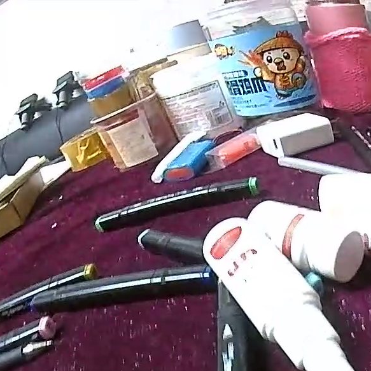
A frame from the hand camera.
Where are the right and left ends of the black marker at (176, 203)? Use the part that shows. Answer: (258, 186) and (95, 226)
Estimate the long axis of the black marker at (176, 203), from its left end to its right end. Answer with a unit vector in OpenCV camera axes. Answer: (0.90, -0.23, -0.37)
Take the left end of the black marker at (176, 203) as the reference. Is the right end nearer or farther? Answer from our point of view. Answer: Nearer
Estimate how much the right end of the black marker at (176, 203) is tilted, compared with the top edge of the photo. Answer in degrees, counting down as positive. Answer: -14
